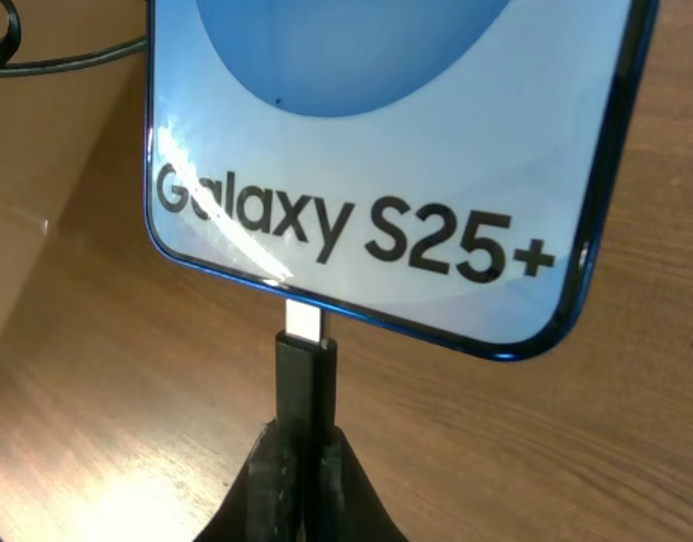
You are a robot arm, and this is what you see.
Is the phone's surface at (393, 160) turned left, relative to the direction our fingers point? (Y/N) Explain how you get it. Normal (right, down, forward): x=-0.45, y=0.13, z=-0.88
Fingers: x=-0.06, y=-0.42, z=0.91
Result: Y
